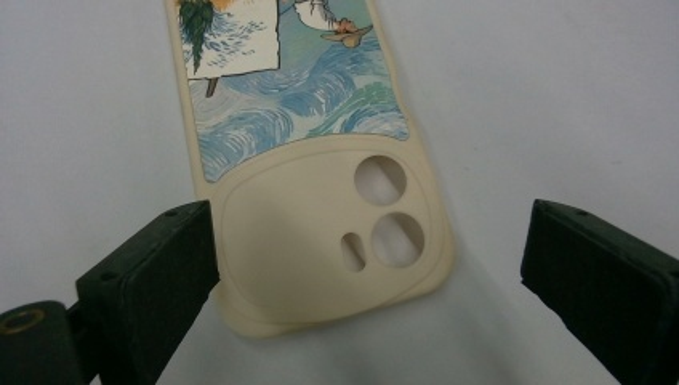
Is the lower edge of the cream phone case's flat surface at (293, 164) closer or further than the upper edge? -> closer
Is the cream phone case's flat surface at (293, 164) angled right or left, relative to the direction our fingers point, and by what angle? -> right by 2 degrees
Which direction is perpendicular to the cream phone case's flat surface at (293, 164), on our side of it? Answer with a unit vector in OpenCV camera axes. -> x=0.04, y=-0.27, z=-0.96
